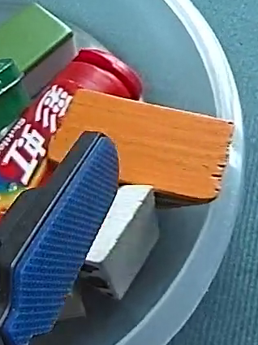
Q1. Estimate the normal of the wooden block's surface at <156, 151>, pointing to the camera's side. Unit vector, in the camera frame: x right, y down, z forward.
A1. [-0.19, -0.40, -0.90]

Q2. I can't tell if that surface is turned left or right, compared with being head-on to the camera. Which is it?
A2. left

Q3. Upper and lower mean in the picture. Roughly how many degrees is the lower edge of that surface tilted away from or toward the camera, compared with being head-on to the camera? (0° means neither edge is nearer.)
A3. 26° toward

